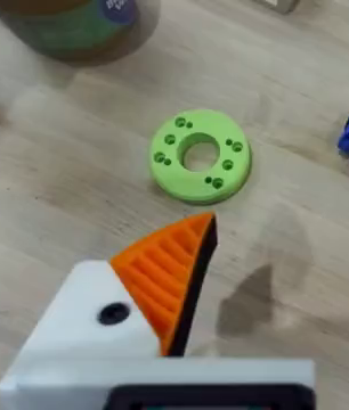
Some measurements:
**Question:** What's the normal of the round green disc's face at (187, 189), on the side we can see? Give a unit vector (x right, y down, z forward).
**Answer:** [-0.21, -0.27, -0.94]

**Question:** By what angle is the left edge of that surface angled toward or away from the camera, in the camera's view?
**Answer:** 11° away from the camera

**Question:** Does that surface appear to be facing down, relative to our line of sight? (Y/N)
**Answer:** N

